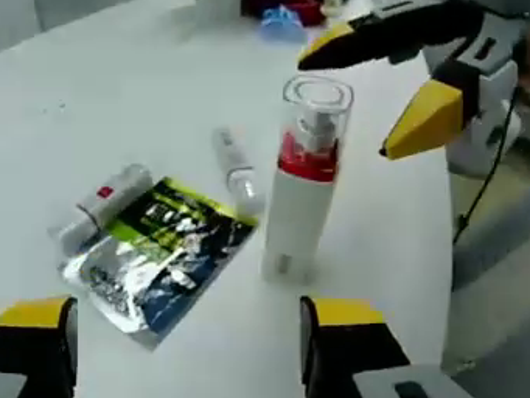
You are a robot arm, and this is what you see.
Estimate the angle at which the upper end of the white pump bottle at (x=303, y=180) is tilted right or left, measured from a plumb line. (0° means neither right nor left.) 1° left
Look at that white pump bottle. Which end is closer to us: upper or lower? The upper end
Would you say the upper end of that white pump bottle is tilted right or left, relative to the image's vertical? Right
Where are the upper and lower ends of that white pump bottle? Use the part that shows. (x=318, y=77) and (x=280, y=282)
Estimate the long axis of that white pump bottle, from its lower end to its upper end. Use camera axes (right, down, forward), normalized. (0.09, -0.76, -0.65)
